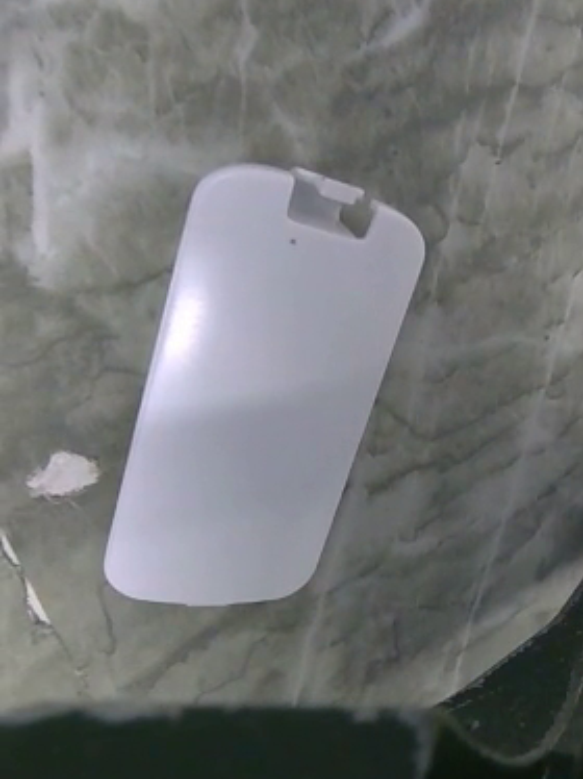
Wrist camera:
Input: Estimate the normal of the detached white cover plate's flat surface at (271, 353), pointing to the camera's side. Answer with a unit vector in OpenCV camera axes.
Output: (0.18, 0.53, -0.83)
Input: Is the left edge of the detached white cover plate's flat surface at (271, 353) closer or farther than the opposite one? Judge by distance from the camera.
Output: closer
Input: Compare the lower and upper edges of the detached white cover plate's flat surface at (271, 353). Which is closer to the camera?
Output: upper
